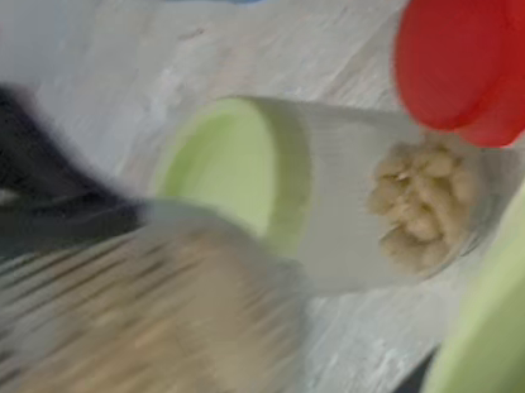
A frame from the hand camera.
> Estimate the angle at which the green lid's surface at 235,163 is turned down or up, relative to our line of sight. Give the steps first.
Normal (right, down, forward): (-0.82, 0.00, -0.57)
Result: Up by 3 degrees.
